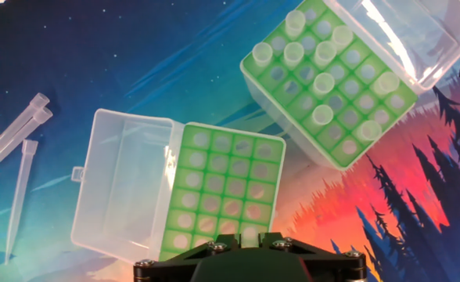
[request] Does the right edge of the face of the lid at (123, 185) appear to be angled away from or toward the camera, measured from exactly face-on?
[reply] toward the camera
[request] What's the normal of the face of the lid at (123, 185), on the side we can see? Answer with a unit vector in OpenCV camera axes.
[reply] [-0.11, -0.07, -0.99]
